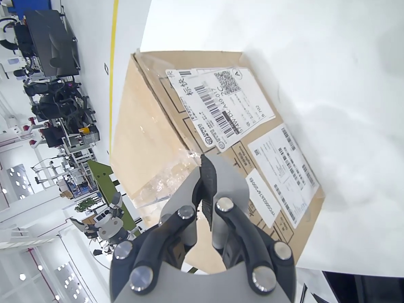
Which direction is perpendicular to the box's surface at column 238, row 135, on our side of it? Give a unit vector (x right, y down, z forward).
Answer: (0.43, -0.37, -0.82)
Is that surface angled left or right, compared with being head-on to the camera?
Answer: right
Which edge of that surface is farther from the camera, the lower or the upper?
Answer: upper
